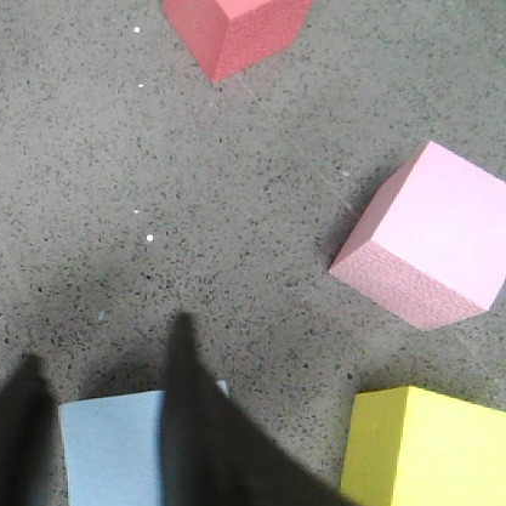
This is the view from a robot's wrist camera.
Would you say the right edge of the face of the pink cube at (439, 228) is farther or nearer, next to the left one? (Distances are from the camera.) Farther.
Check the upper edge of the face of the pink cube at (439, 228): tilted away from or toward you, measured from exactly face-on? Away from me.
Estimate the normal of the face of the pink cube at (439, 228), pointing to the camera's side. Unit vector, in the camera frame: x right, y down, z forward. x=0.21, y=-0.29, z=-0.93
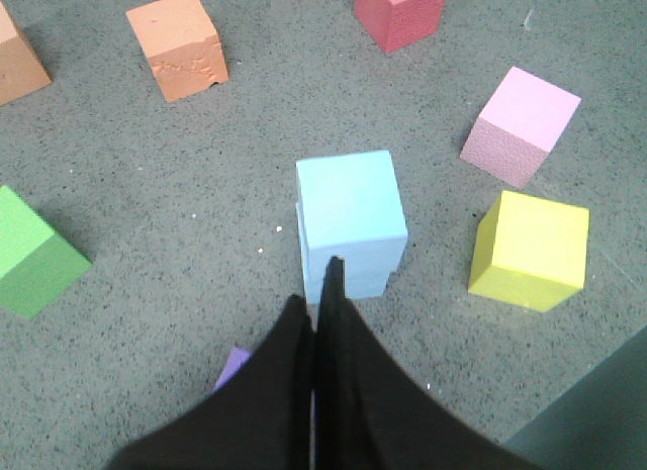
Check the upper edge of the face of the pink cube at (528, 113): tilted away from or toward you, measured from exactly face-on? Away from me.
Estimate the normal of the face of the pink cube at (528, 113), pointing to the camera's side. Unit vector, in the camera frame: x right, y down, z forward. x=0.01, y=-0.41, z=-0.91
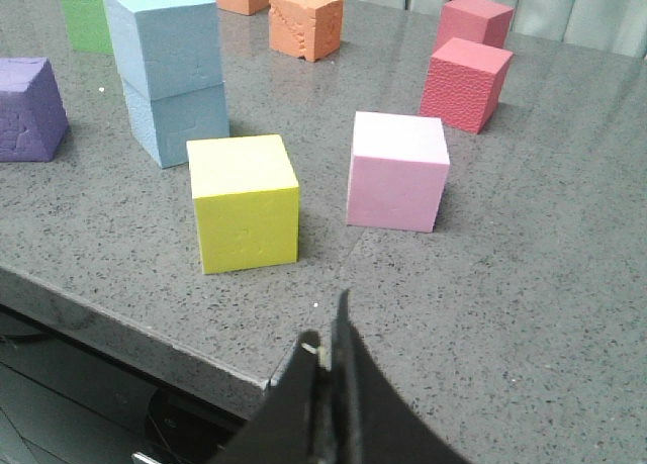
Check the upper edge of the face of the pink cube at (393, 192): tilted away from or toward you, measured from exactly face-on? Toward me.
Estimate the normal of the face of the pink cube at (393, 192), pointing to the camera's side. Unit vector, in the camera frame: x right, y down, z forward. x=-0.07, y=0.67, z=-0.74
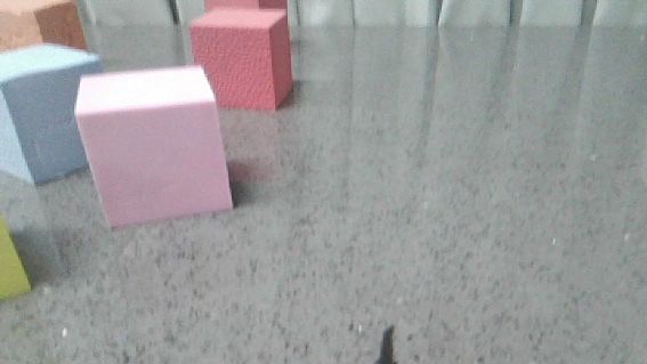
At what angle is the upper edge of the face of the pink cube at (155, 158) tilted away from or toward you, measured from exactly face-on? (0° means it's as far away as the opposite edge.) 22 deg toward me.
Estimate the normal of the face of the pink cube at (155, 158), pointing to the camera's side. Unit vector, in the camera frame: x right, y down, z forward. x=0.27, y=0.41, z=-0.87
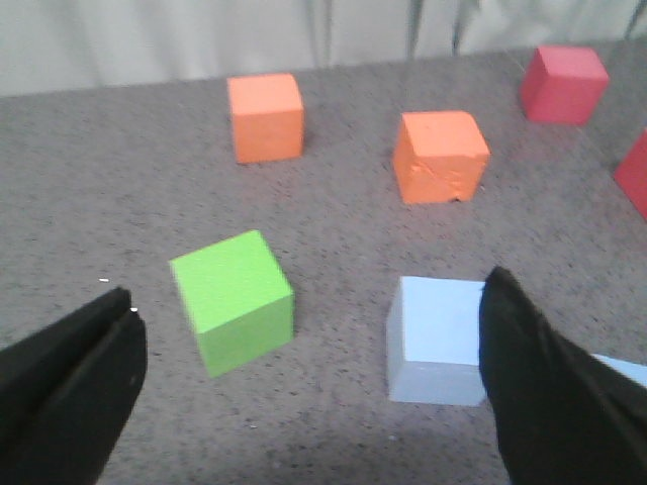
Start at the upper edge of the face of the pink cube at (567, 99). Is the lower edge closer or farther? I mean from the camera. Farther.
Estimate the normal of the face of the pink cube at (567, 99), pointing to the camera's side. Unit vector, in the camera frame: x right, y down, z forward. x=-0.10, y=0.79, z=-0.61
